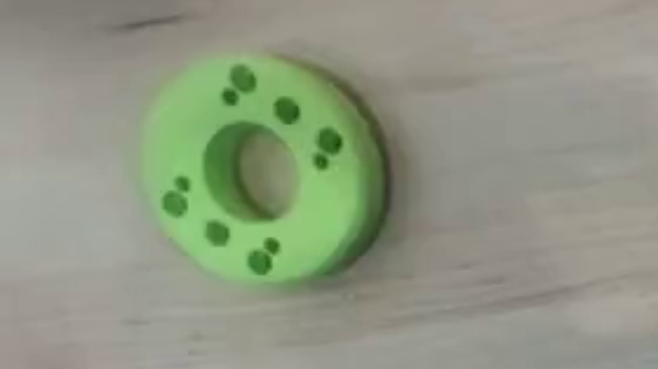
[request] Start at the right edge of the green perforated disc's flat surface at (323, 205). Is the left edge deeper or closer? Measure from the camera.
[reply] Deeper
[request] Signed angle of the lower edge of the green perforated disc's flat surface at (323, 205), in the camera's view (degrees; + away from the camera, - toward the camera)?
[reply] 2
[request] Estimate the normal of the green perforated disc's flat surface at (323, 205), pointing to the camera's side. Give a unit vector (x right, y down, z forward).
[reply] [-0.47, 0.01, -0.88]
